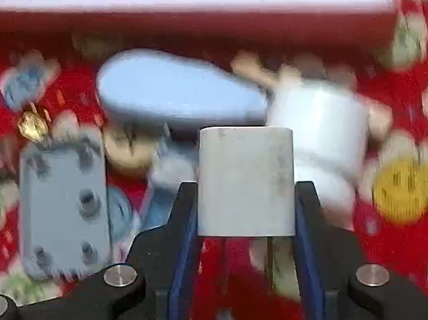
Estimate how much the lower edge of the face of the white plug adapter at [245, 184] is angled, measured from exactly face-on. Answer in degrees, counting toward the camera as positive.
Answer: 5
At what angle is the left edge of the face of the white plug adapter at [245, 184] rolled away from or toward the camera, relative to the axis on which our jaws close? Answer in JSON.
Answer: {"direction": "toward", "degrees": 1}
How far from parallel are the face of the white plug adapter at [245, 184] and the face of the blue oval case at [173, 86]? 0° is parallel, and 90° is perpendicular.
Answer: 28 degrees.
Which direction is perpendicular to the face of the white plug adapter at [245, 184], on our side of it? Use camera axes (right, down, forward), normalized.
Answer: [-0.06, -0.15, -0.99]
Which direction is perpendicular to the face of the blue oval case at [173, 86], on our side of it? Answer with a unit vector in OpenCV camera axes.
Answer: [0.01, -0.59, -0.81]
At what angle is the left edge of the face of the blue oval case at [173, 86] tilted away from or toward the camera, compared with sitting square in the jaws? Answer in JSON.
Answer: {"direction": "toward", "degrees": 4}
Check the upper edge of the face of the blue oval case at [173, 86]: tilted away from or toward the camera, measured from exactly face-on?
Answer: Away.
